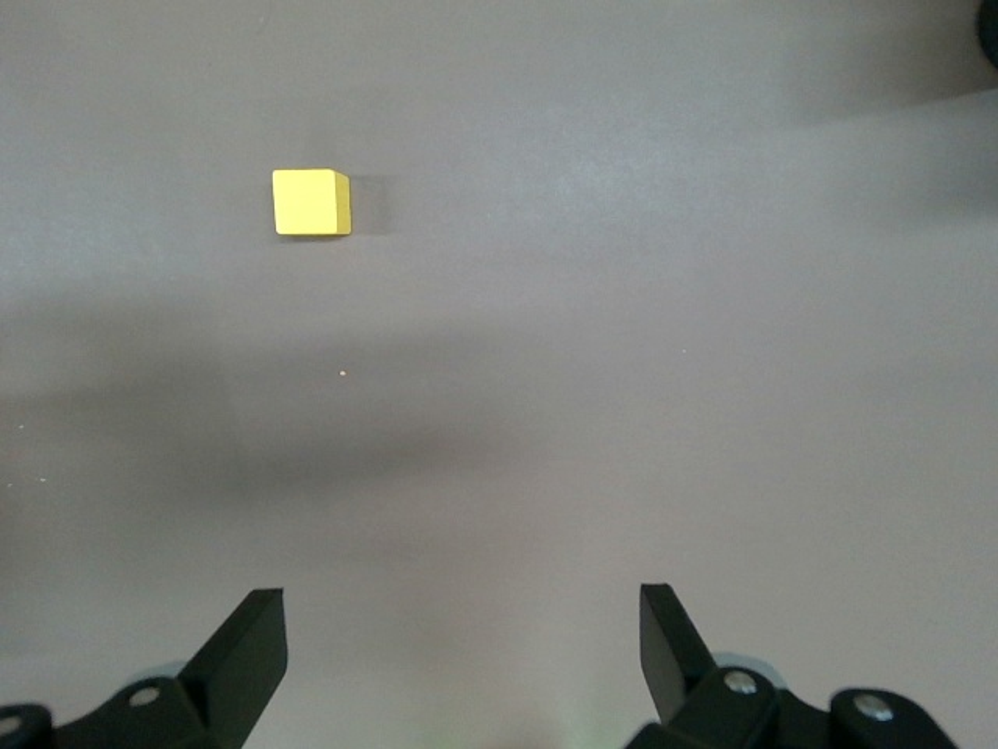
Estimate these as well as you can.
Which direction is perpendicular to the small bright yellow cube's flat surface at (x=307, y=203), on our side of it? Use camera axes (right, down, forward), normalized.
(0.02, 0.28, -0.96)

